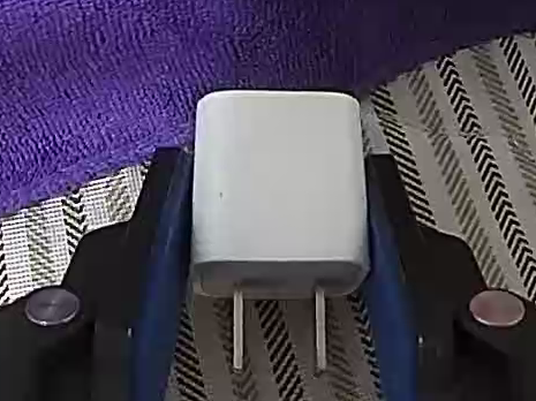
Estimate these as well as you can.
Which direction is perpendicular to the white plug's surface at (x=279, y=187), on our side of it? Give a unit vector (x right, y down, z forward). (-0.01, -0.32, -0.95)
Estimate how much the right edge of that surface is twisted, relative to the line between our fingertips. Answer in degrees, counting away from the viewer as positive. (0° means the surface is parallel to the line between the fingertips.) -1
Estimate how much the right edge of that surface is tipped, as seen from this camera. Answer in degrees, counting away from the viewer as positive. 0
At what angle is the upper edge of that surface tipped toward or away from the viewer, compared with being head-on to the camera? away by 20°
